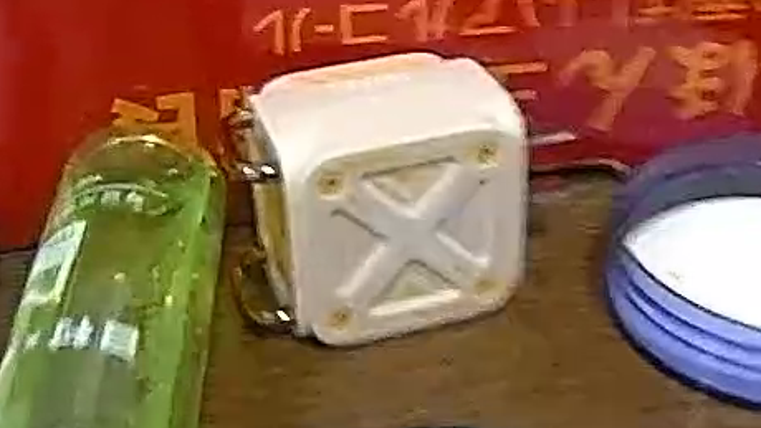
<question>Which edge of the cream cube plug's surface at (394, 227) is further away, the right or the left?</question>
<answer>The right edge</answer>
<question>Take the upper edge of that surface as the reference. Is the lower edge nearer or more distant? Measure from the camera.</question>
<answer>More distant</answer>
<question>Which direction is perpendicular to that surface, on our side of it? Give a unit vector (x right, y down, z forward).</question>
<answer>x=0.29, y=0.46, z=-0.84</answer>
